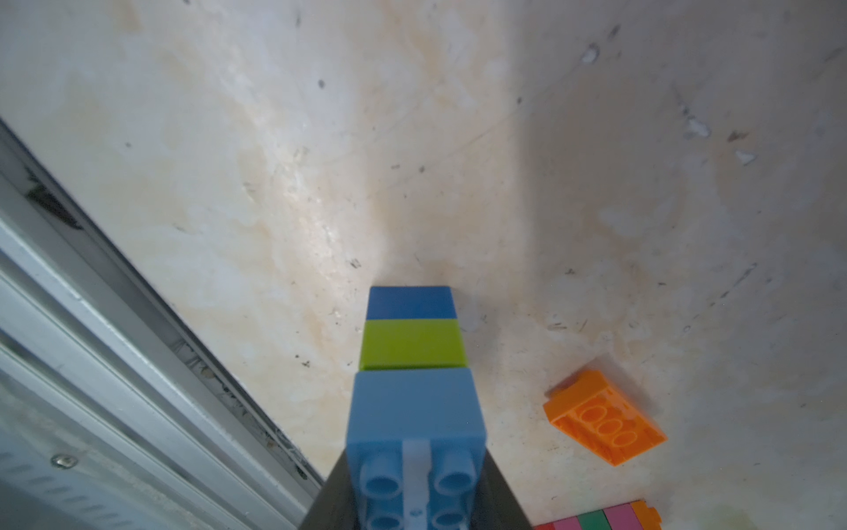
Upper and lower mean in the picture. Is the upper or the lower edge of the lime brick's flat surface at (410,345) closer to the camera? the lower edge
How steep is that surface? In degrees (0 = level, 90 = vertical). 86°
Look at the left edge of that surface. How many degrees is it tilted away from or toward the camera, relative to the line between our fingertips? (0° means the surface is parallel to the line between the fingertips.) 0°
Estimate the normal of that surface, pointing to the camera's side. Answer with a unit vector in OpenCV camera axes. x=0.02, y=-0.83, z=-0.56
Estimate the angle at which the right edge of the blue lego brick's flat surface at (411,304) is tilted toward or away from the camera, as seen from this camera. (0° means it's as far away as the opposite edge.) 0°
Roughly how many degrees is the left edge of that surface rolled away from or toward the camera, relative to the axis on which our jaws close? 0°
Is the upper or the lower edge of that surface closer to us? the lower edge
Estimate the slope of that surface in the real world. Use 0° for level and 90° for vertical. 86°
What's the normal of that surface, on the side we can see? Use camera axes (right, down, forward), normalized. x=0.02, y=-0.90, z=-0.44
